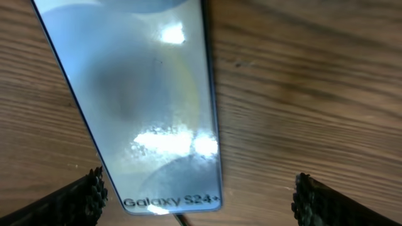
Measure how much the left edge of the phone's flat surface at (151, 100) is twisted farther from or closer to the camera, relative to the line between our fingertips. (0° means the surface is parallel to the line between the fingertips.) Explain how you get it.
Normal (right, down, forward): [-0.04, 0.47, -0.88]
Line between the fingertips: [1.00, 0.01, 0.00]
Result: farther from the camera by 2 degrees
